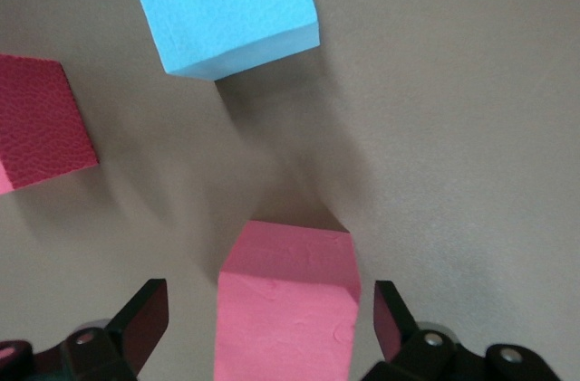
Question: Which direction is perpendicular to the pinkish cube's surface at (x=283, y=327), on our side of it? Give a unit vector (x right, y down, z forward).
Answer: [-0.11, 0.24, -0.97]

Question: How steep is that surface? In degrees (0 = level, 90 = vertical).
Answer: 2°

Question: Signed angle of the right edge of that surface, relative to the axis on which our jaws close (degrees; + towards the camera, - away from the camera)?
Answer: 6

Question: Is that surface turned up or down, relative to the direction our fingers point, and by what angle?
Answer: Down by 5°

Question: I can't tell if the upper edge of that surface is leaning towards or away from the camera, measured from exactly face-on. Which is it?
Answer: Towards the camera

